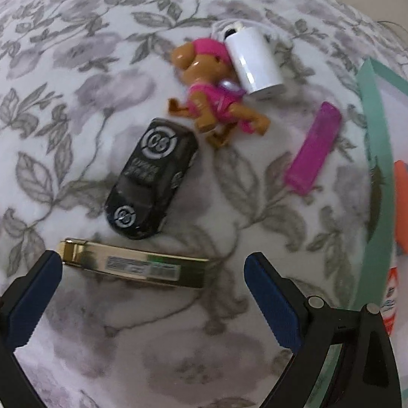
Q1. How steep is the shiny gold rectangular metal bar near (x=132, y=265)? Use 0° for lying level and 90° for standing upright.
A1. 7 degrees.

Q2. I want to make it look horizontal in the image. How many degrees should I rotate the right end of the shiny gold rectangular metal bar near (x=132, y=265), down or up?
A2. Turn it up by 10 degrees.

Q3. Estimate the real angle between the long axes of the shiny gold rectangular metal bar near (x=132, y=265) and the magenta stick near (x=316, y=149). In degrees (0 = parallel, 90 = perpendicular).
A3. 58 degrees.

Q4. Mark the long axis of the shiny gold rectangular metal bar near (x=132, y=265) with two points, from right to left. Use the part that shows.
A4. (x=207, y=275) and (x=57, y=248)

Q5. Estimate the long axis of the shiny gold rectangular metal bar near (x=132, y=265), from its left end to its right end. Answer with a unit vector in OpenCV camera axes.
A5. x=0.98, y=0.14, z=0.15

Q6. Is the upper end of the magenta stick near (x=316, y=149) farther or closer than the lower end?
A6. Farther.

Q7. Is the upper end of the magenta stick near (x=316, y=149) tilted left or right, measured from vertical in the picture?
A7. Right.

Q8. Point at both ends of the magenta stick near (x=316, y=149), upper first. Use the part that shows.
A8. (x=335, y=105) and (x=293, y=191)

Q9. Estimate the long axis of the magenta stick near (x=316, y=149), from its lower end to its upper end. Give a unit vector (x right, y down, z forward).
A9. x=0.62, y=-0.77, z=0.18

